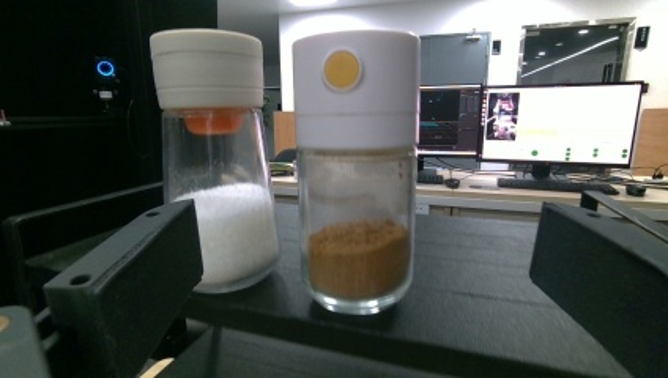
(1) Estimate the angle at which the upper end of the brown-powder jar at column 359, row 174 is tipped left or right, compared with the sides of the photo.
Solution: Left by 1 degree
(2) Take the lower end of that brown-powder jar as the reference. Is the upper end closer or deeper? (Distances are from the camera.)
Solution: Closer
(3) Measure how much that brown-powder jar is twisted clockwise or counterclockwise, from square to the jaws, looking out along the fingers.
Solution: Counterclockwise by 3 degrees
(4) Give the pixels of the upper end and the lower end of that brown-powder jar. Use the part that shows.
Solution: column 356, row 30 and column 362, row 314
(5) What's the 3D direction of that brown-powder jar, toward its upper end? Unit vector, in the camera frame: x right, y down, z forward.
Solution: (-0.04, -0.97, -0.26)
